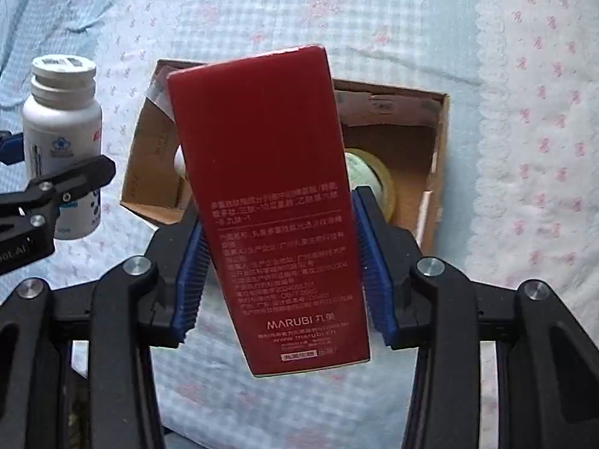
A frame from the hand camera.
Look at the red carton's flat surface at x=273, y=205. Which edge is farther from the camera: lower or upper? The lower edge.
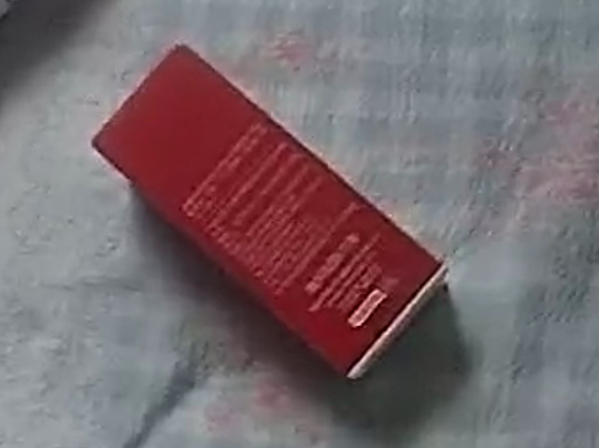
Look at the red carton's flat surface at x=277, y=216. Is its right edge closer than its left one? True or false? True.
